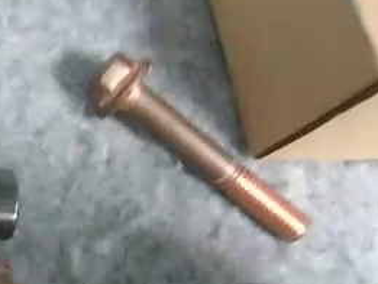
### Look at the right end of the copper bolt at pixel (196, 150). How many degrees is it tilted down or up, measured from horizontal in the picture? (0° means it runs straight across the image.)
down by 39°

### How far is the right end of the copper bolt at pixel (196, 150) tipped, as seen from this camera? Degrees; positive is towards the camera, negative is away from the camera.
-18

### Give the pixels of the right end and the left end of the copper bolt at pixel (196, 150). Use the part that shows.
(301, 236) and (98, 71)

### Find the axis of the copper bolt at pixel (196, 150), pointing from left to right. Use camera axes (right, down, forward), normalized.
x=0.73, y=0.62, z=0.29

